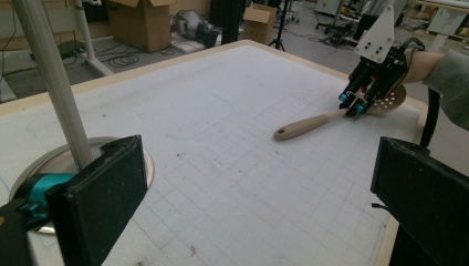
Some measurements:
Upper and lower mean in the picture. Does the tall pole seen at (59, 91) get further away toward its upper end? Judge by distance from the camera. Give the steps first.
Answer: Ends: upper (27, 0); lower (86, 167)
Axis, lower to upper (right, down, forward): [0.10, -0.81, -0.57]
Result: No.
